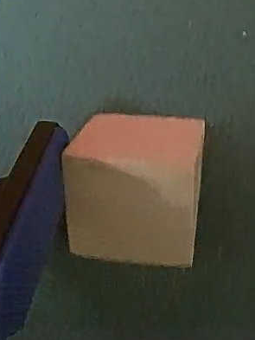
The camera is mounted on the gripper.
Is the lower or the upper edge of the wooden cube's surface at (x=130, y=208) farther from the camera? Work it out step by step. Normal (right, down, forward): [-0.22, 0.43, -0.87]
Result: lower
